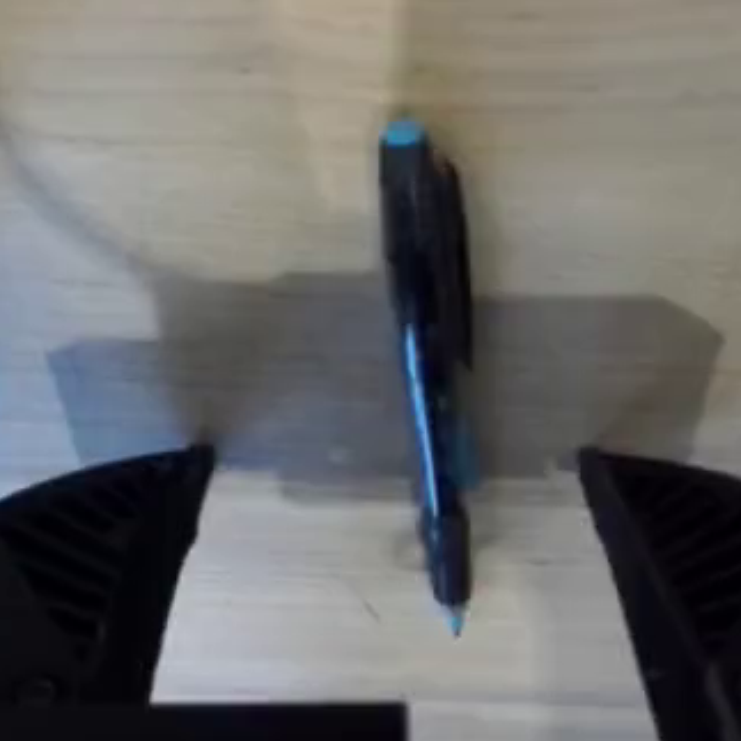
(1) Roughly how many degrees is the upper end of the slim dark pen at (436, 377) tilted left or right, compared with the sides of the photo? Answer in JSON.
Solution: {"direction": "left", "degrees": 4}
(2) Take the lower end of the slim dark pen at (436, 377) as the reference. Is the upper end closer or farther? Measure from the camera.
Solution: closer
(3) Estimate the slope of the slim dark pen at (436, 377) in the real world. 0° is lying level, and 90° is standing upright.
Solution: 0 deg
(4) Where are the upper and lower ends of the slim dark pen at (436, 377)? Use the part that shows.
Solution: (420, 118) and (453, 634)
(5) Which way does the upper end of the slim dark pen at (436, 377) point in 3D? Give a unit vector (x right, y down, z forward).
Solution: (-0.10, -0.81, -0.58)
